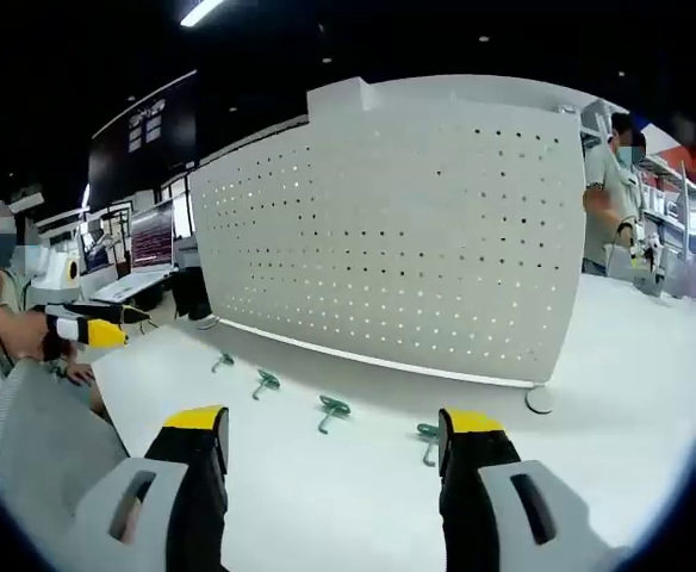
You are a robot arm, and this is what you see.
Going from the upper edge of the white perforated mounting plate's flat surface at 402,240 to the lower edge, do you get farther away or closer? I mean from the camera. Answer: Farther away.
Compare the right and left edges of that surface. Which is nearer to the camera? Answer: Right.
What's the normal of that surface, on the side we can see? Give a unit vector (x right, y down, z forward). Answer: [-0.44, 0.31, -0.84]
